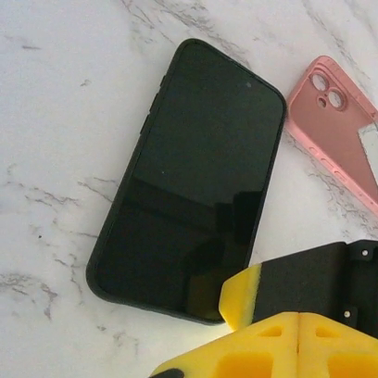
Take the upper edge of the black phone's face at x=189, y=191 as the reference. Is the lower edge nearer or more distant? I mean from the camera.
nearer
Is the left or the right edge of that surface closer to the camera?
left
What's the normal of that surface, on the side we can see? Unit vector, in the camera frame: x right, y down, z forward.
x=0.35, y=-0.25, z=-0.90
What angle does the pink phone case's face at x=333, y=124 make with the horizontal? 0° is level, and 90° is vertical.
1°
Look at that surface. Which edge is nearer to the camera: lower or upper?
lower
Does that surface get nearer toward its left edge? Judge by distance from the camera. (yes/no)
yes
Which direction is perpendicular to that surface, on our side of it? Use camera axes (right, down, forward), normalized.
x=0.34, y=-0.26, z=-0.90
